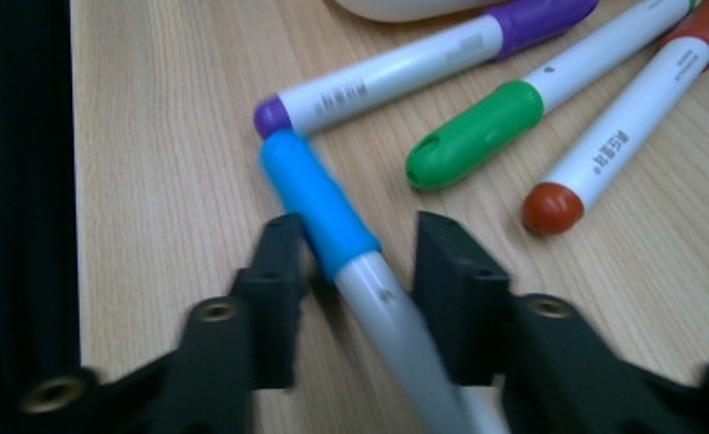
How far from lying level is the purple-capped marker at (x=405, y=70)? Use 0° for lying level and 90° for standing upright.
1 deg
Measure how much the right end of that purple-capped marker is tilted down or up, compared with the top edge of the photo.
20 deg up
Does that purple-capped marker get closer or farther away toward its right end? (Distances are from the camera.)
farther away
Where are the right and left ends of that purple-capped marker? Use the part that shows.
(x=595, y=0) and (x=254, y=124)
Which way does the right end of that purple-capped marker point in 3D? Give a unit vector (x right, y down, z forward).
(0.90, -0.38, 0.20)
